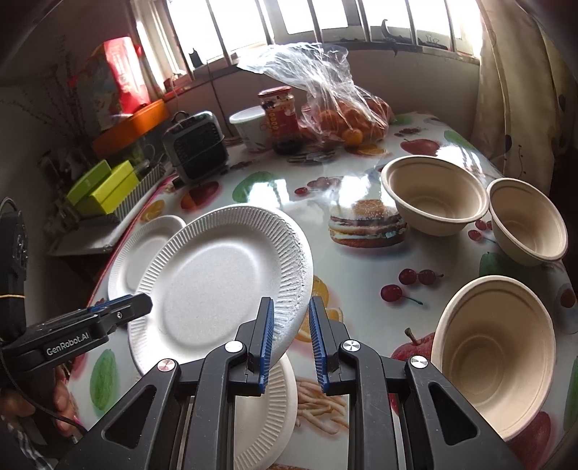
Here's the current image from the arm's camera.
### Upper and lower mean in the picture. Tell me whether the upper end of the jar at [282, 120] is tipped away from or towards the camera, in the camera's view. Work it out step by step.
Ends: upper [274, 87]; lower [290, 154]
Axis, lower to upper (right, down, forward): x=-0.21, y=-0.69, z=-0.70
Result: Towards

